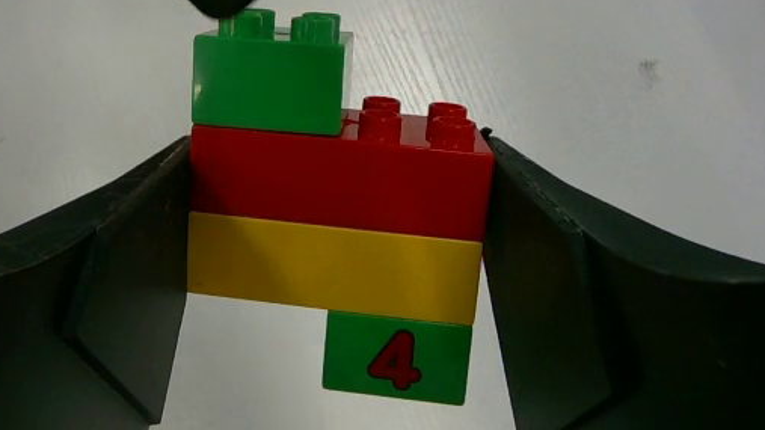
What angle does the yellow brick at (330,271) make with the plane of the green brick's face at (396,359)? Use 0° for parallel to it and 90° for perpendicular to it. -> 1 degree
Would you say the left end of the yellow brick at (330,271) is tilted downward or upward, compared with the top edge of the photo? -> Up
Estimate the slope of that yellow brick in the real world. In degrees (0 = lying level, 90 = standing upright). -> 4 degrees
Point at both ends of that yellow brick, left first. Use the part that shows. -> (184,249) and (478,293)
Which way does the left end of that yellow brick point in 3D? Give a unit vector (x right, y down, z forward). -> x=-0.99, y=-0.13, z=-0.01
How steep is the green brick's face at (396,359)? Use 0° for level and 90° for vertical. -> 36 degrees
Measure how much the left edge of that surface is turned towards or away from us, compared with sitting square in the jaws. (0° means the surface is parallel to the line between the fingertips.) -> 5 degrees away
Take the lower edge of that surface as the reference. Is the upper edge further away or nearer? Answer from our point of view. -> Nearer
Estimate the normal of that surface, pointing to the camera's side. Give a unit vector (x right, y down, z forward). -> x=-0.02, y=0.43, z=-0.90
